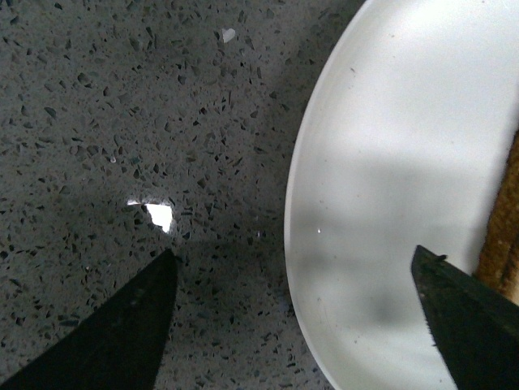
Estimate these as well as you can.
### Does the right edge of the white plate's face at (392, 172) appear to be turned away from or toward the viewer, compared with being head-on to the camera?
away from the viewer

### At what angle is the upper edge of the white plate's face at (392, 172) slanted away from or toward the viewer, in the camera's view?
5 deg toward the viewer

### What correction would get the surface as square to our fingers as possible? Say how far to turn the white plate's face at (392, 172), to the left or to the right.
turn it 10 deg to the left

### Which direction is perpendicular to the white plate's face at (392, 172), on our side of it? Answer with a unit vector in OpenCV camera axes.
(0.18, 0.13, -0.98)

